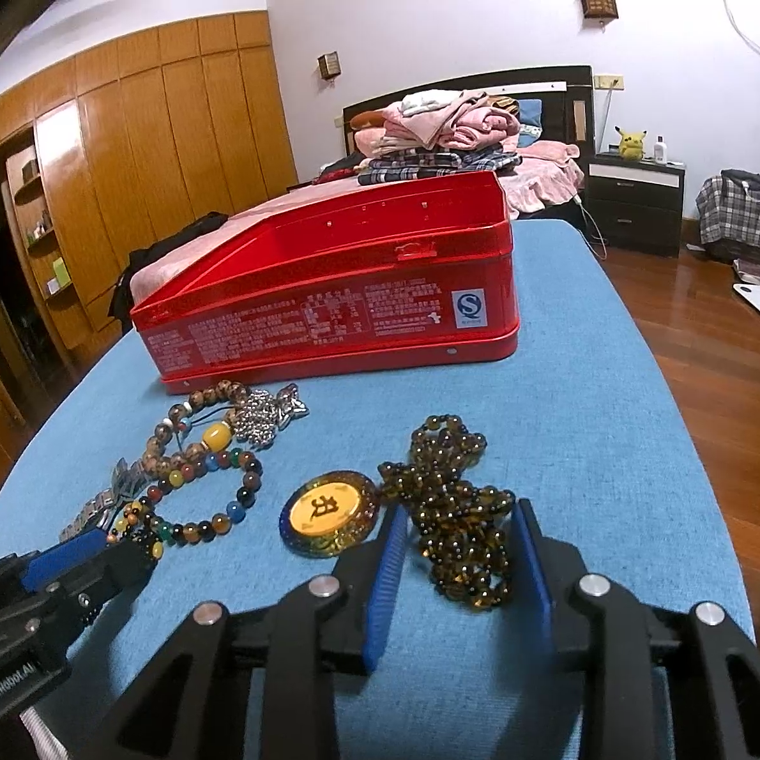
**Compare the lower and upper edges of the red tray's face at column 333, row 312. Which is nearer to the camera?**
upper

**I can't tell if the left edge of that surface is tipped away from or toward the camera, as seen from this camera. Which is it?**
away

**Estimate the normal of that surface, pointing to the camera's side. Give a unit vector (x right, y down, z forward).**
[-0.21, 0.59, -0.78]

